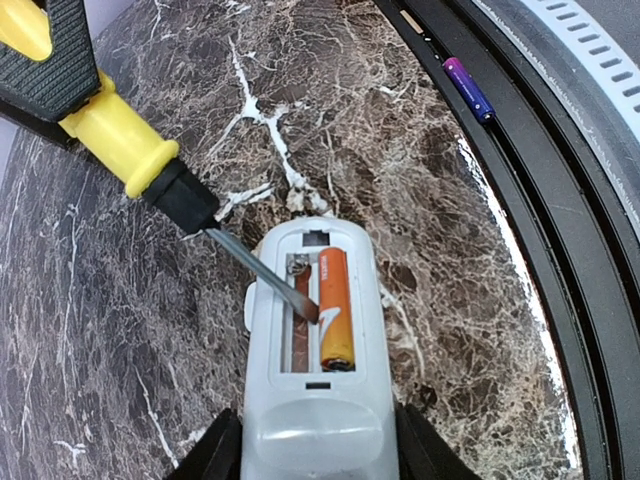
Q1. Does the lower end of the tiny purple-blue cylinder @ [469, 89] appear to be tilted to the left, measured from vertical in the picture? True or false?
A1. False

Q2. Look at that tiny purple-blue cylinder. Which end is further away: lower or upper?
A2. The upper end

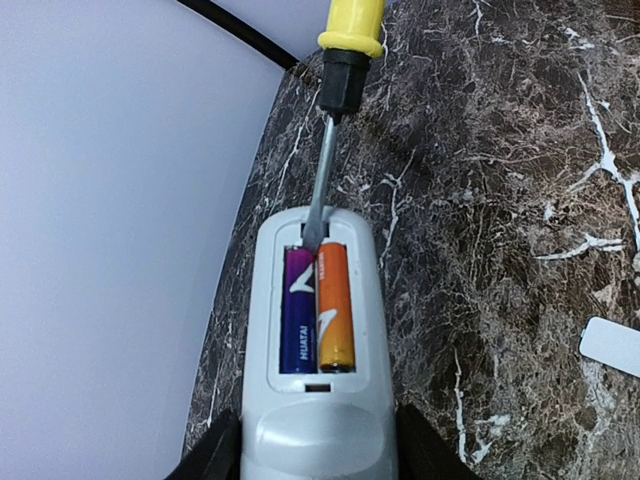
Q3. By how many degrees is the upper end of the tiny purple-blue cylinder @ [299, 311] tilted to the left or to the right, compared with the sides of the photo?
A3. 2° to the right

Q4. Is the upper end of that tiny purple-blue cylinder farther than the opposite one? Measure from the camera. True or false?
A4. True

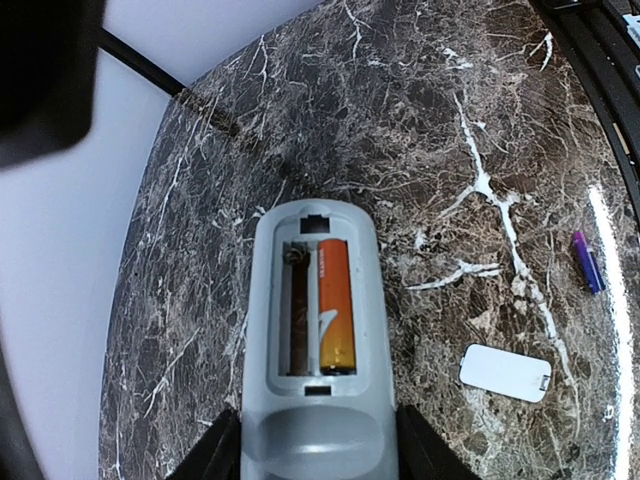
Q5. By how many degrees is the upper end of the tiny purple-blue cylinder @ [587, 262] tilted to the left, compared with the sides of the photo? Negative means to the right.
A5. 21

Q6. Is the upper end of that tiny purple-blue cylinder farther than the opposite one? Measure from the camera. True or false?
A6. True

